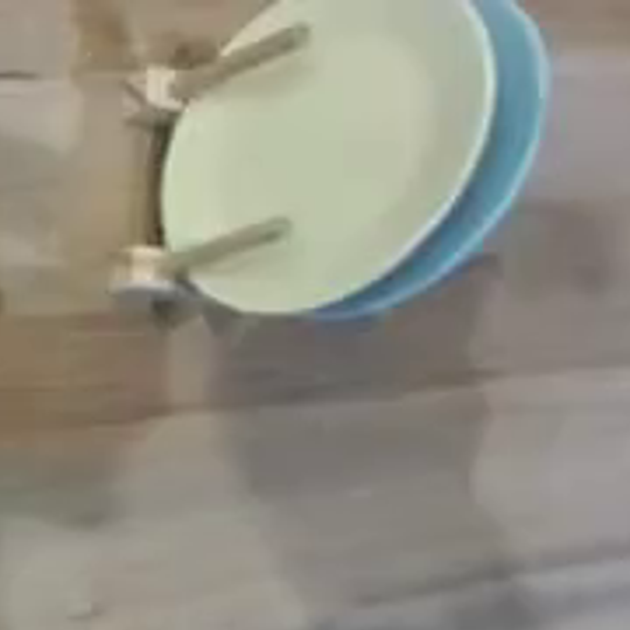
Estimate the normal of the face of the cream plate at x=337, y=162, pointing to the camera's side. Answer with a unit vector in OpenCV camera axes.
x=-0.53, y=-0.20, z=-0.83
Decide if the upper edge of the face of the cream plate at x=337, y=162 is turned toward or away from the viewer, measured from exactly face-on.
Away.
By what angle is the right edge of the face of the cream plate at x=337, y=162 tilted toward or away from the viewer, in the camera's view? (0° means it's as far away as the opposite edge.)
33° toward.
